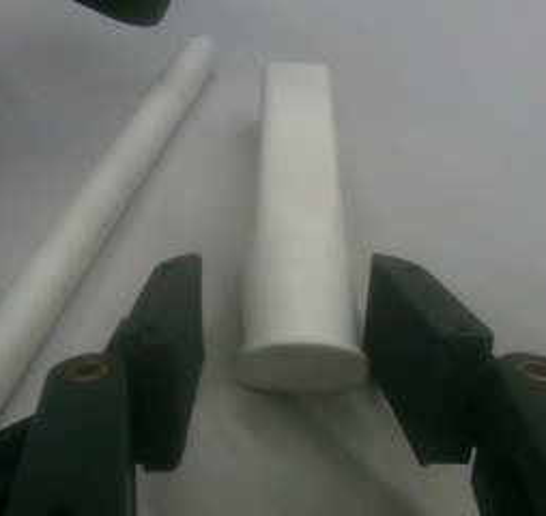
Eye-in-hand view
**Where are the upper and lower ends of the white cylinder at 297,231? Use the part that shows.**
297,64 and 296,392

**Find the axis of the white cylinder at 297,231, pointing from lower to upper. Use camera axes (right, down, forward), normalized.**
(0.03, -0.82, 0.58)

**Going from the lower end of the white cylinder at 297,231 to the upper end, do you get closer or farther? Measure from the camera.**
Farther.

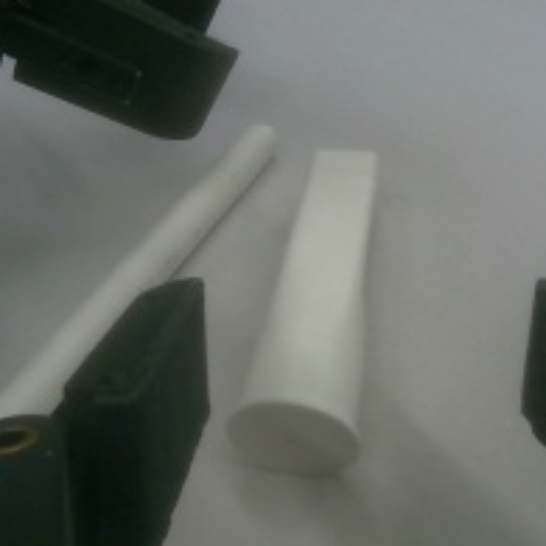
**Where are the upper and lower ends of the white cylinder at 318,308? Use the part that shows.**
346,148 and 290,472

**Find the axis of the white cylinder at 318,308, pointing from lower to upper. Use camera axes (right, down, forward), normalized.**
(0.18, -0.71, 0.68)

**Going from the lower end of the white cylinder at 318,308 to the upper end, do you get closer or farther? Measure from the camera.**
Farther.

